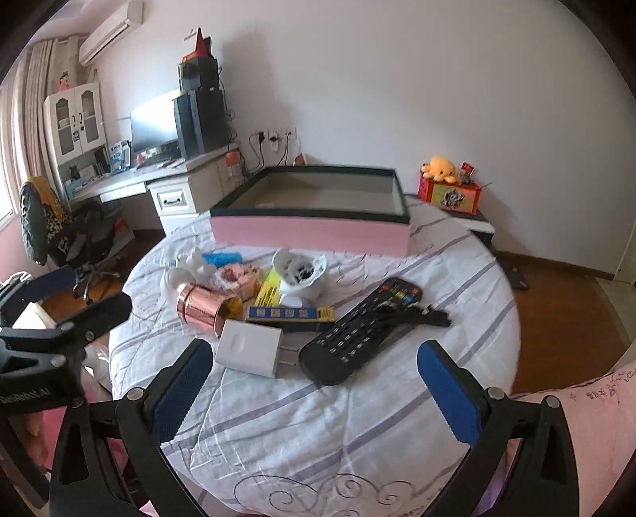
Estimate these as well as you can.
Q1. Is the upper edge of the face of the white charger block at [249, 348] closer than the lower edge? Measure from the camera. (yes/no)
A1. no

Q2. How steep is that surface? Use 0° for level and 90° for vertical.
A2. 16°

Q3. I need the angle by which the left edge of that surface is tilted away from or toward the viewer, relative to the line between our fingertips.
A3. 1° toward

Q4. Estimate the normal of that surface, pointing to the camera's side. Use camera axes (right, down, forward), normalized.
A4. (0.04, -0.63, -0.78)

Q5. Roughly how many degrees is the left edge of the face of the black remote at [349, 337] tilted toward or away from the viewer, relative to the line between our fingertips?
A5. 3° away

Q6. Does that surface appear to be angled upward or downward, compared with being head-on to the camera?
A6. up

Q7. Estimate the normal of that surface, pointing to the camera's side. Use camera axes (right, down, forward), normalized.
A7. (-0.04, -0.83, -0.55)

